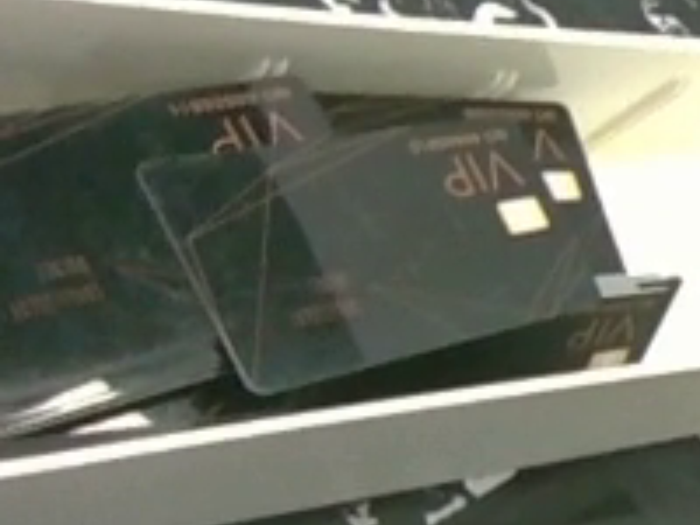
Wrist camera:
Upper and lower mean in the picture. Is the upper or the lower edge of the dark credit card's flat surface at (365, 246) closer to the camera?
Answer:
Lower.
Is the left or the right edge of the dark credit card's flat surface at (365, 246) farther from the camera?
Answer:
Right.
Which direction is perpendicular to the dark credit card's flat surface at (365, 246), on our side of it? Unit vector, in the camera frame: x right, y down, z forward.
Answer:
[0.44, -0.39, -0.81]
